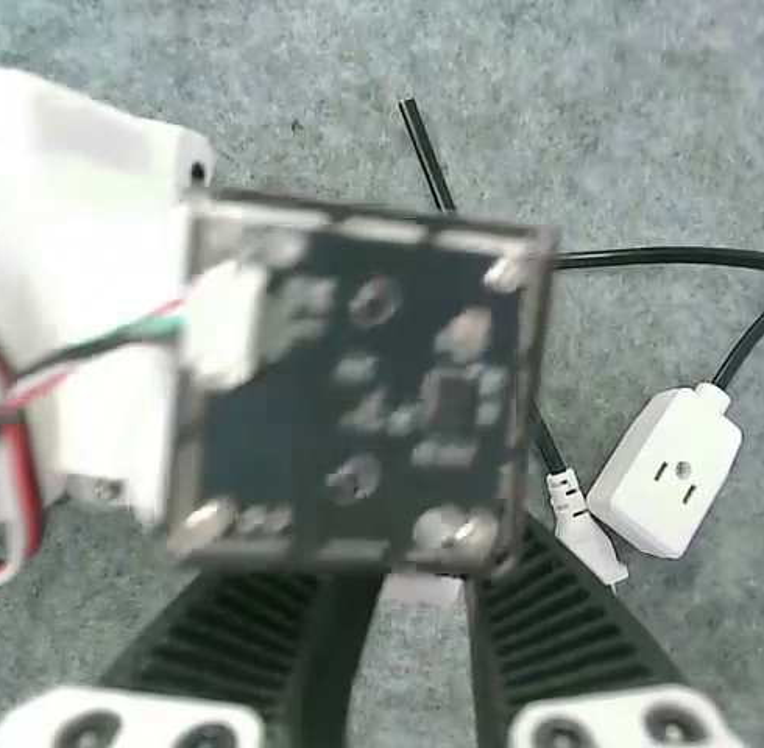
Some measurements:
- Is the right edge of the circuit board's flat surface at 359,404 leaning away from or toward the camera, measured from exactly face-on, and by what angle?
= Toward by 3°
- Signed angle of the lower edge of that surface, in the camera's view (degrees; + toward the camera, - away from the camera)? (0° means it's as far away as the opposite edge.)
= -10
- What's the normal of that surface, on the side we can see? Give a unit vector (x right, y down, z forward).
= [-0.01, 0.13, -0.99]
